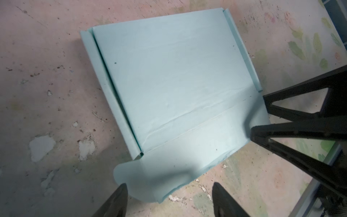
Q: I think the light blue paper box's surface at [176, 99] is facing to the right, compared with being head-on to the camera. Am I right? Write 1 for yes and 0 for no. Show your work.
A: Normal (right, down, forward): (0.32, -0.22, -0.92)
Result: 1
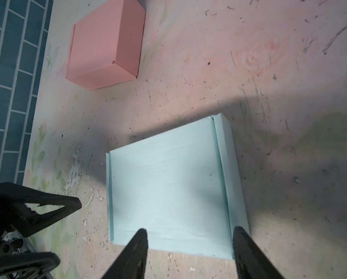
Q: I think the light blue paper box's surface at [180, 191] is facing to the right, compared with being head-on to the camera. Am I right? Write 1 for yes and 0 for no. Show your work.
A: Normal (right, down, forward): (-0.60, -0.13, -0.79)
Result: 0
